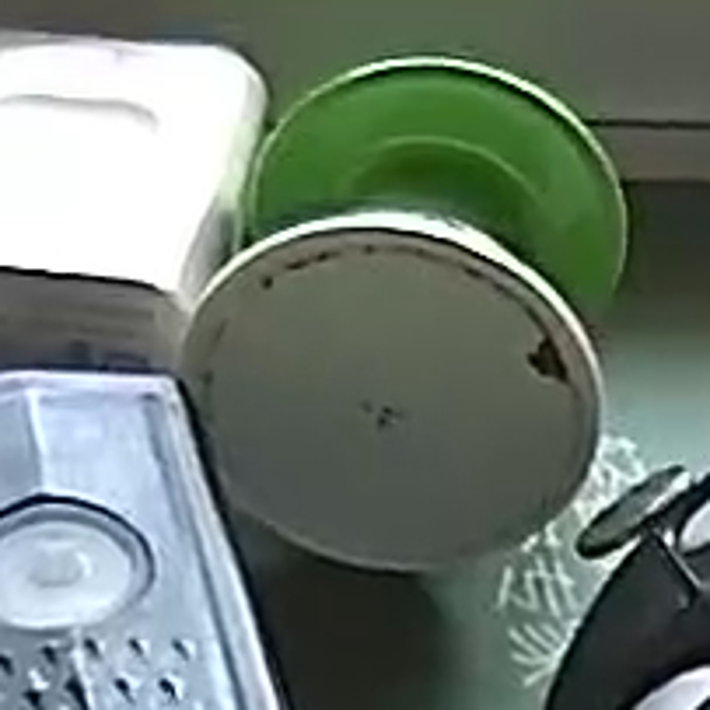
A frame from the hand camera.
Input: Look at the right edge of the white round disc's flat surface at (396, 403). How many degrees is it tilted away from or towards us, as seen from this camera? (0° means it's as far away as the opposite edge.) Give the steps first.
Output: Normal (right, down, forward): [-0.16, 0.54, -0.83]
Result: Towards us by 10°
